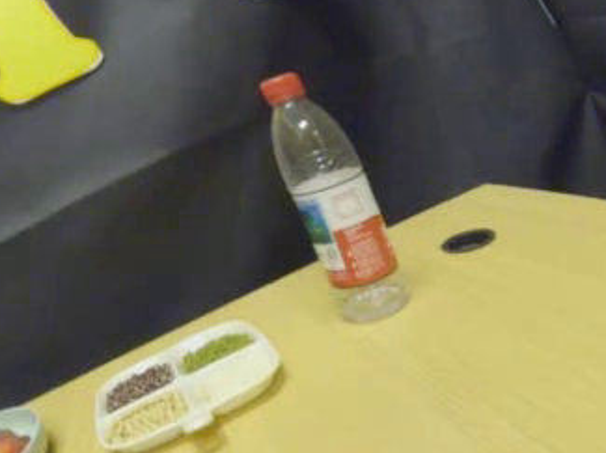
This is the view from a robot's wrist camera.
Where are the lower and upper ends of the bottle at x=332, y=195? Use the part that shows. x=378, y=319 and x=275, y=75
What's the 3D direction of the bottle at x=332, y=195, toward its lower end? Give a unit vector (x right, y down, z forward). x=0.33, y=0.94, z=0.10
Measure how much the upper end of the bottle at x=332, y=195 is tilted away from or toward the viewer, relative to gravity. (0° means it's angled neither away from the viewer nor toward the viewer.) Away from the viewer by 6°
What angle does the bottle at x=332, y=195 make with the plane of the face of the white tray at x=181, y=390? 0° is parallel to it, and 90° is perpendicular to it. 82°
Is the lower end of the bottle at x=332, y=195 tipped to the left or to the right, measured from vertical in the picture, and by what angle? To the right by 23°
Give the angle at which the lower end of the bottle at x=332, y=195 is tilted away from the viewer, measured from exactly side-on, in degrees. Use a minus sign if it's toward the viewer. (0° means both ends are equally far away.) 4
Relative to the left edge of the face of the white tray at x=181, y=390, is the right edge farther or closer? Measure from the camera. Closer
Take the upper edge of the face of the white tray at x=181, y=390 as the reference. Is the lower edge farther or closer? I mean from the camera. Closer
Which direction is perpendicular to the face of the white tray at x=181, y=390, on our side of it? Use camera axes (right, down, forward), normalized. x=-0.38, y=-0.90, z=-0.22
